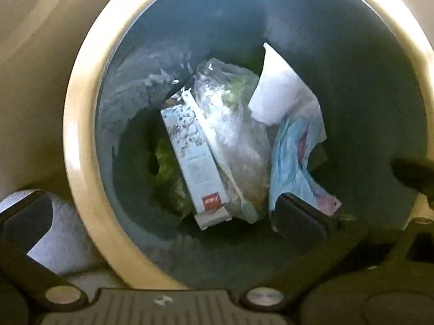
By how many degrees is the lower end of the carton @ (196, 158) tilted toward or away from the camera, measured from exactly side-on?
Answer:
0 deg
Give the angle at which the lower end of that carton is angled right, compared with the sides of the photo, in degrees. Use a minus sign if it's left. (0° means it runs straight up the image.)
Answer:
17
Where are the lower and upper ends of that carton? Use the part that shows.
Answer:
(217, 226) and (175, 90)
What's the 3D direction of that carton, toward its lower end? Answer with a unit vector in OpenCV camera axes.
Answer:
(0.30, 0.95, 0.03)
